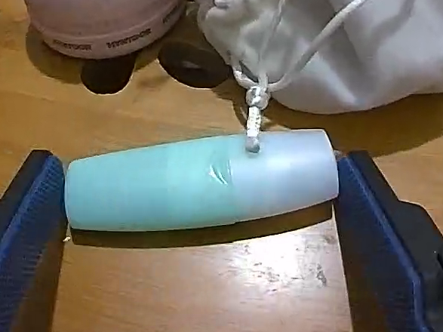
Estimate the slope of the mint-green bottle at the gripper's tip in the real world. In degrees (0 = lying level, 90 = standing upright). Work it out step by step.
Ends: left column 64, row 200; right column 337, row 164
Axis, right to left (right, down, forward): x=-0.99, y=0.14, z=-0.02
Up: x=-0.03, y=-0.52, z=-0.86
Result: 2°
